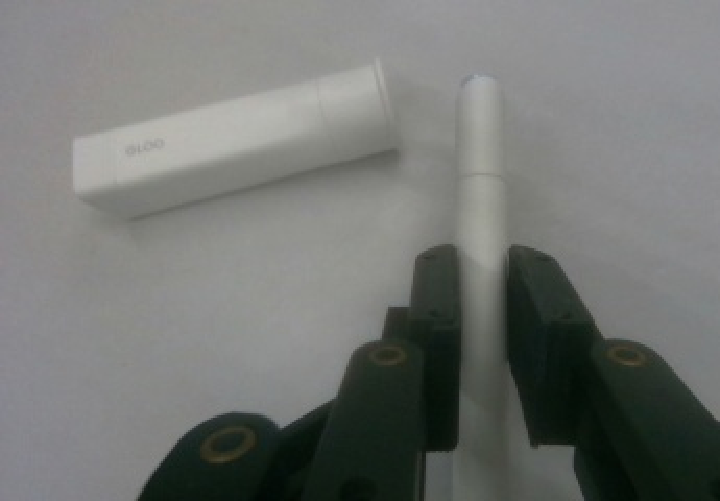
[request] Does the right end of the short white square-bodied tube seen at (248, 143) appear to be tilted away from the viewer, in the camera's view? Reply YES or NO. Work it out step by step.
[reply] Ends: right (391, 104); left (75, 190)
Axis, left to right (right, down, forward): x=0.95, y=-0.26, z=-0.17
Result: NO
